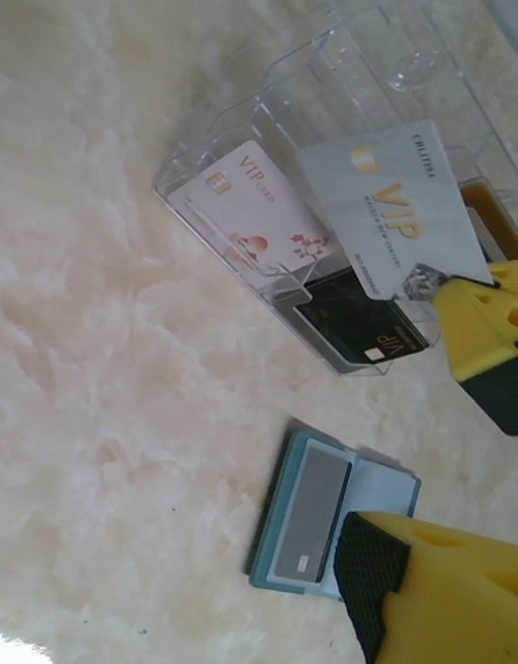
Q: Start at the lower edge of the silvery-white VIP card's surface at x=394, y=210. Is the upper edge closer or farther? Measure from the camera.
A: Closer
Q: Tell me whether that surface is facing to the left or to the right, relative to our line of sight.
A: Left
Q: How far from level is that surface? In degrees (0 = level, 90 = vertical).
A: 90 deg
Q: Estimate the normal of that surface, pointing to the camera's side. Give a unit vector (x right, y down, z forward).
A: x=-0.61, y=0.48, z=-0.62
